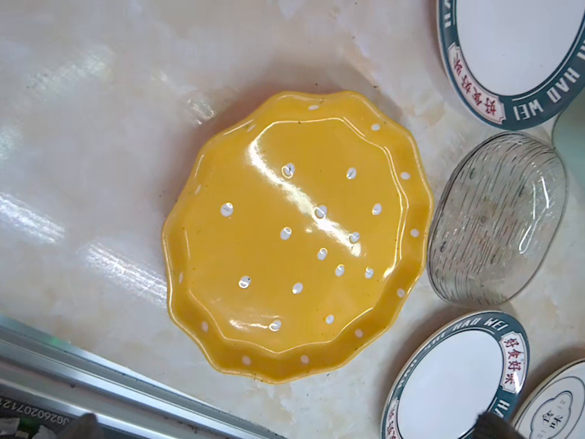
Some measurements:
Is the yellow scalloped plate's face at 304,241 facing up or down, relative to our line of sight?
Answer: down
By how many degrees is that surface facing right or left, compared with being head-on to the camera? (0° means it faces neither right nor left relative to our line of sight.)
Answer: 25° right
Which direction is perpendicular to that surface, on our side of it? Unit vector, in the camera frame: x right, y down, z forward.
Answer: [0.36, 0.32, -0.88]
